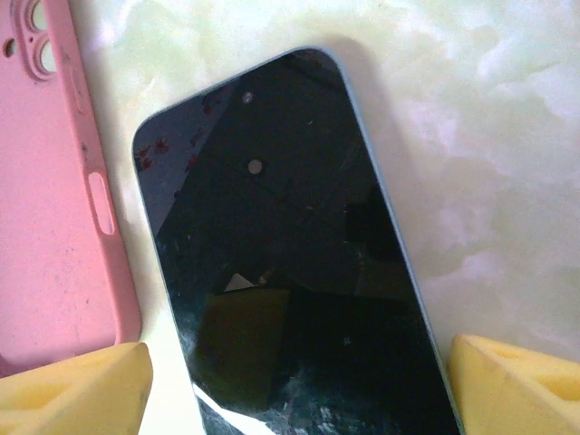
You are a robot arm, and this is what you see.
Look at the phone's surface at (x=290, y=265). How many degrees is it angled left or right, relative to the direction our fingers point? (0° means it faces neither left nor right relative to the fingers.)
18 degrees left
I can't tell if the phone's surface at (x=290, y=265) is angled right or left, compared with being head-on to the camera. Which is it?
left
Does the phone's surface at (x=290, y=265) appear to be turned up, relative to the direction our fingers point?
yes
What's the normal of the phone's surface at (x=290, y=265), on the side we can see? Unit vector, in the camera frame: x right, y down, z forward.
(-0.29, -0.04, -0.95)
